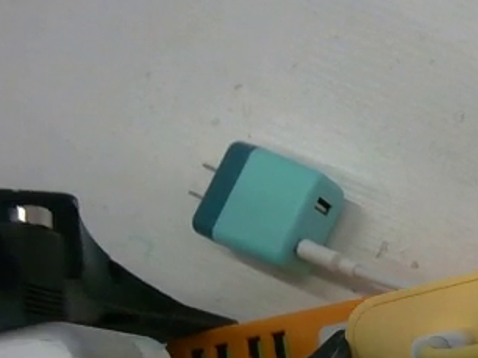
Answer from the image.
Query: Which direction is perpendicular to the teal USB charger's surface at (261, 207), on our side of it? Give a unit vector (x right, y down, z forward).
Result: x=-0.43, y=-0.32, z=-0.84
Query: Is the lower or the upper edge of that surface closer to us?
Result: lower
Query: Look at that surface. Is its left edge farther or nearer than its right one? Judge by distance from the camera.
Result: farther
